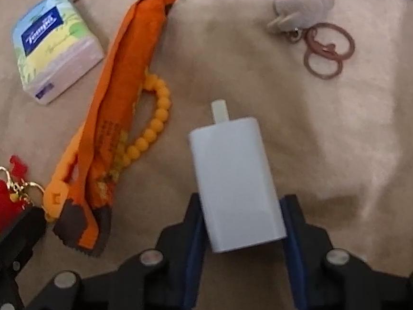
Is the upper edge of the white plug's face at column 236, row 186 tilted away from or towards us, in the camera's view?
away
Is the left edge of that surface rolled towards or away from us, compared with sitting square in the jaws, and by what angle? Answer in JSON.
{"direction": "away", "degrees": 2}
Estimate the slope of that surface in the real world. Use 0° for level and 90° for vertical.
4°
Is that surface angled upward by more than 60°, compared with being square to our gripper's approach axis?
nope
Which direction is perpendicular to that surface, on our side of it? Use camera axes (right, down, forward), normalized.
[-0.13, -0.31, -0.94]
